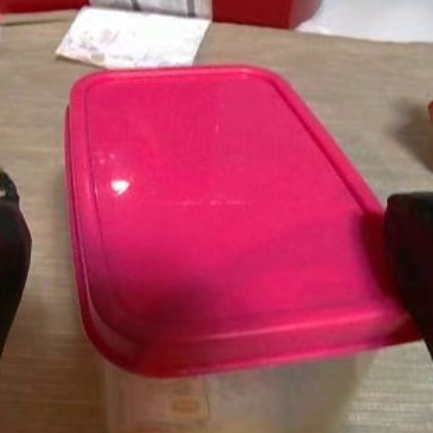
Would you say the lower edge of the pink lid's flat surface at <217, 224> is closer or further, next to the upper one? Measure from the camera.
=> Closer.
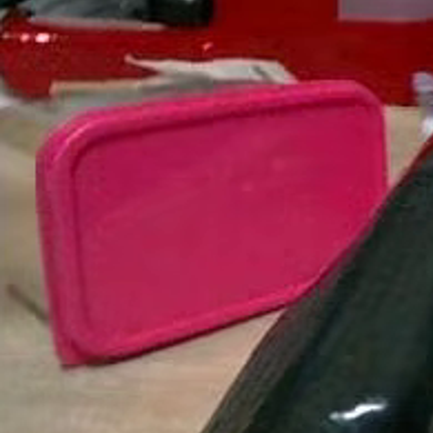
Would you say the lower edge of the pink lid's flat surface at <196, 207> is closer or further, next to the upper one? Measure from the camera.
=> Further.
